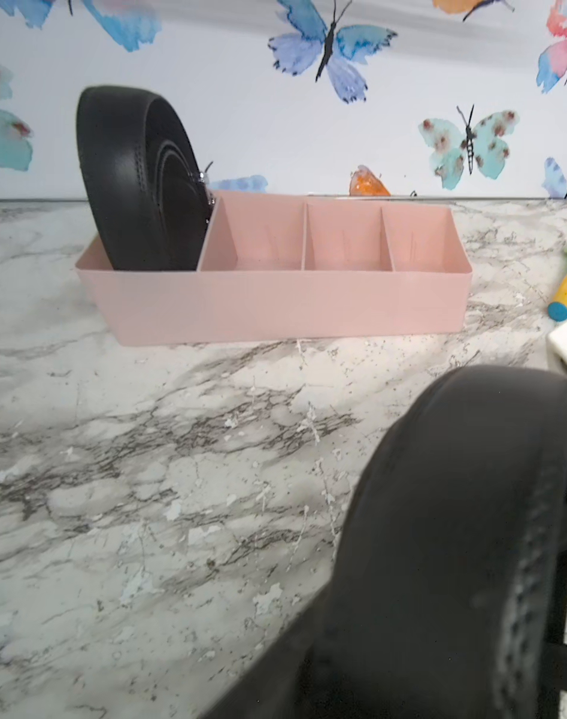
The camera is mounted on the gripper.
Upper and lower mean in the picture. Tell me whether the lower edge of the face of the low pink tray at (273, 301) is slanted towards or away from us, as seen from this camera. Away
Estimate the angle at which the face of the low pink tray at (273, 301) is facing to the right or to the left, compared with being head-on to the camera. 4° left
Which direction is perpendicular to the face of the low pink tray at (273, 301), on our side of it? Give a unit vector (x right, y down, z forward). x=-0.02, y=0.75, z=-0.66
